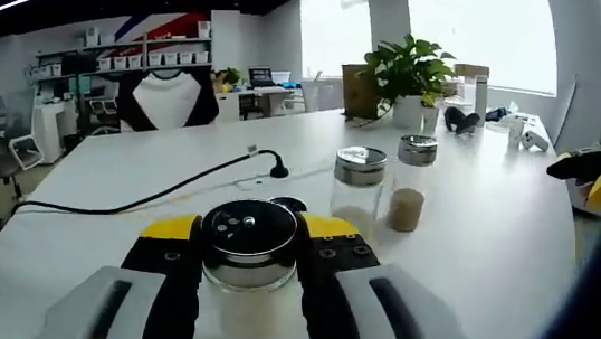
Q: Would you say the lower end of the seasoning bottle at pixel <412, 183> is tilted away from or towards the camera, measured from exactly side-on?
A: away
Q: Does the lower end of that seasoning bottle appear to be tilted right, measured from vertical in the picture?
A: nope
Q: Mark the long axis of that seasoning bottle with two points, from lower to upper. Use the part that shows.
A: <400, 231> and <419, 135>
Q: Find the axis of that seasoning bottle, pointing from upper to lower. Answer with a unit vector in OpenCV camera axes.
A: [-0.01, 0.92, 0.38]
